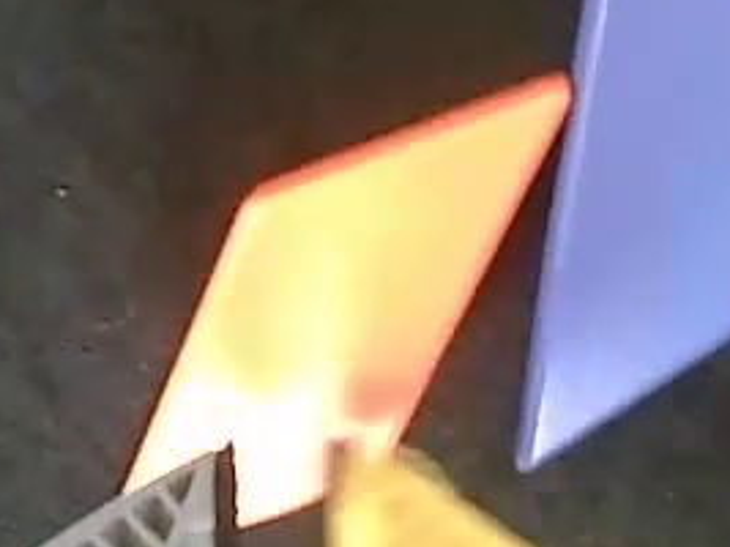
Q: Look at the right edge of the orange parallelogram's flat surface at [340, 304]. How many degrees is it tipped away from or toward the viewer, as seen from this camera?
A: 4 degrees toward
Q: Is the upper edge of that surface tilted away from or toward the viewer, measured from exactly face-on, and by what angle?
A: 22 degrees toward
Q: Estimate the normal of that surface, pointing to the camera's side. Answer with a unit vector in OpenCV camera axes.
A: [-0.05, 0.35, -0.94]
